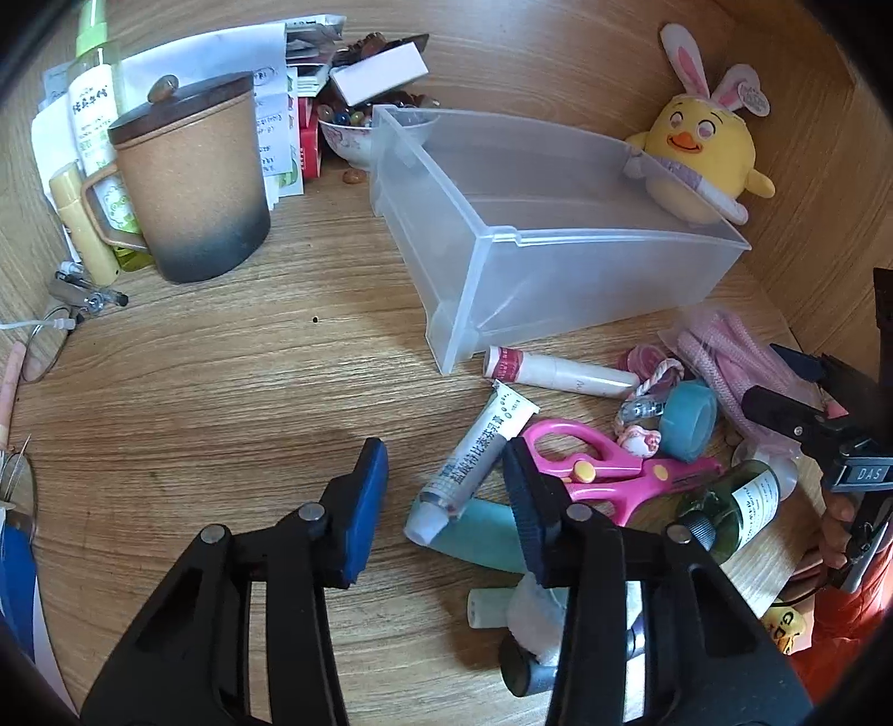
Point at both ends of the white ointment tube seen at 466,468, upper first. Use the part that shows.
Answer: 519,393 and 411,541
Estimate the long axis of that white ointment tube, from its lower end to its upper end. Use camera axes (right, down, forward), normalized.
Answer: x=0.57, y=-0.63, z=0.53
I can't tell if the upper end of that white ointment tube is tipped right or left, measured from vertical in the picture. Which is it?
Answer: right
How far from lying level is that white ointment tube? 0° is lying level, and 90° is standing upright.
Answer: 0°
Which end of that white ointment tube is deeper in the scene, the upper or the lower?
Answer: upper
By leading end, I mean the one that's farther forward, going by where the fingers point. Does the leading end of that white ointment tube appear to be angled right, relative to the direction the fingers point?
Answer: yes
